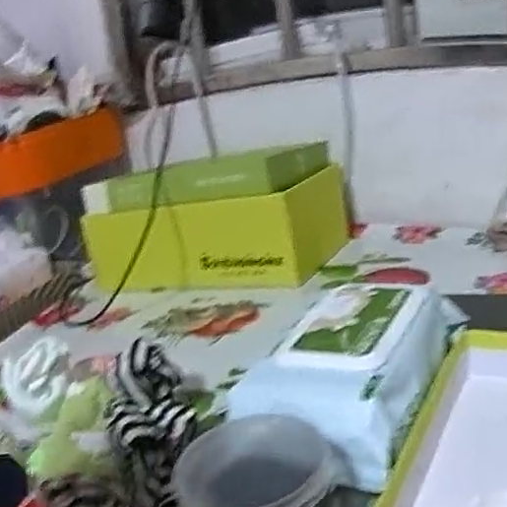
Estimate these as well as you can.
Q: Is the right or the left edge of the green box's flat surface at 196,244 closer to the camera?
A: Right
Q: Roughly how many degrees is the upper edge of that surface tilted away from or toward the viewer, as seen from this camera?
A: Toward by 24°
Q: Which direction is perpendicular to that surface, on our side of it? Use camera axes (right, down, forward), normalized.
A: [-0.45, 0.36, -0.82]
